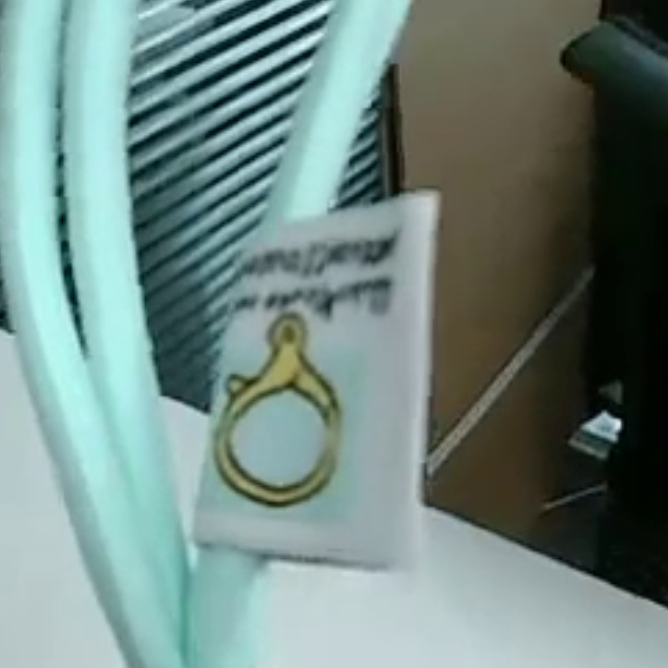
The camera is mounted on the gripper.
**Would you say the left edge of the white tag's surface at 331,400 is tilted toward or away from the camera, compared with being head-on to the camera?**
away

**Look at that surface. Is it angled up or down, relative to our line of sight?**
up

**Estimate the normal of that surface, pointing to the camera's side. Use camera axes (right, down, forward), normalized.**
(-0.62, -0.19, -0.76)

